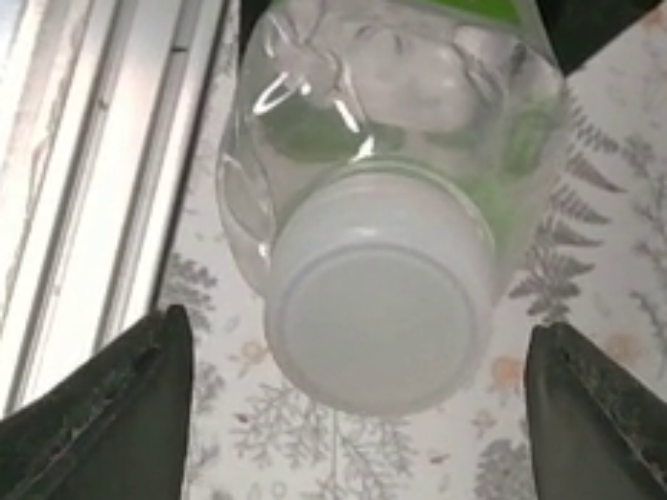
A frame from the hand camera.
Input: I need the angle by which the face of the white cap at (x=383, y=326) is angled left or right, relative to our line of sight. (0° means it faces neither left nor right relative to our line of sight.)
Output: 5 degrees right
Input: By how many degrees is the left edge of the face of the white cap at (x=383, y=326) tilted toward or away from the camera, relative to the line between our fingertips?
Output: 4 degrees toward
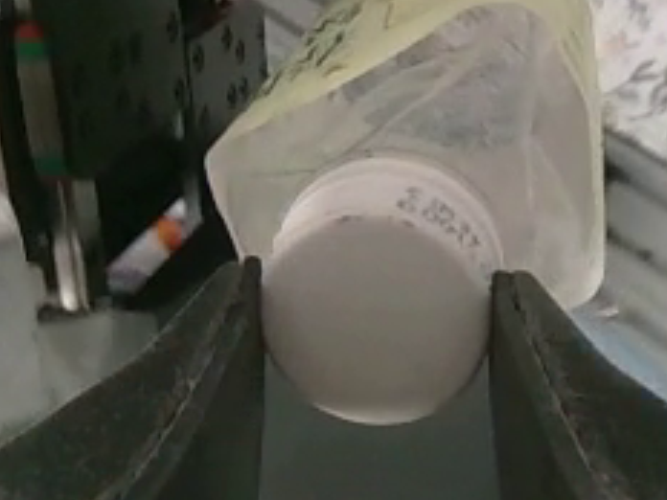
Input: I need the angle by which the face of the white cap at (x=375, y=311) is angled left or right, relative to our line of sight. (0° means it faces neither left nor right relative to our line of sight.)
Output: 3 degrees left
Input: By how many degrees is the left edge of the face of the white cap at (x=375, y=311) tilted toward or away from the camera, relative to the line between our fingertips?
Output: 2 degrees away
